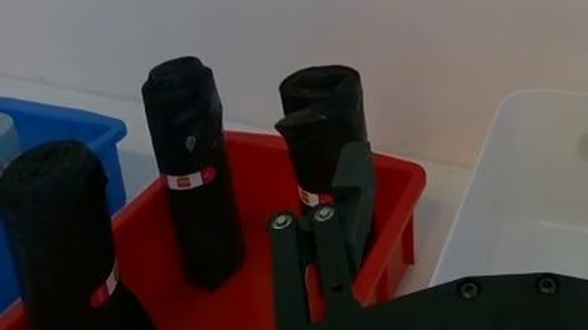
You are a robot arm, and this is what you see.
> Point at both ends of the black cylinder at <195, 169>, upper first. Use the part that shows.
<172, 60> and <220, 285>
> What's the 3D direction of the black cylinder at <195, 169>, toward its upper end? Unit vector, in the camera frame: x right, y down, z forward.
[-0.14, -0.78, -0.61]
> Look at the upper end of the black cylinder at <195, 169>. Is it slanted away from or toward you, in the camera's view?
toward
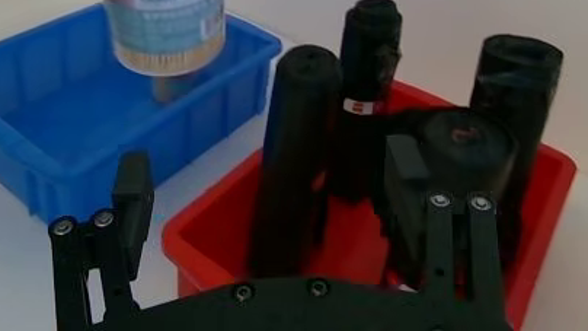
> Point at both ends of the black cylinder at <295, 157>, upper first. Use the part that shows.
<314, 46> and <275, 281>
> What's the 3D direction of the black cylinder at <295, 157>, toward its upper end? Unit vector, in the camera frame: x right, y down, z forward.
[0.13, -0.73, -0.67]
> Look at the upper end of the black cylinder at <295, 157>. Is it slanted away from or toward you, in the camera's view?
toward
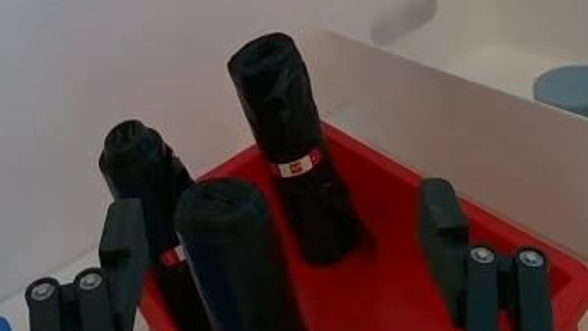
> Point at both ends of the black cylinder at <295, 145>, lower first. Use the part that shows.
<334, 262> and <260, 37>
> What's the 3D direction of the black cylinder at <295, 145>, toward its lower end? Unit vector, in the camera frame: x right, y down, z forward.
[0.26, 0.76, 0.59]
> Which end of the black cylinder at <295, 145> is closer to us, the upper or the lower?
upper
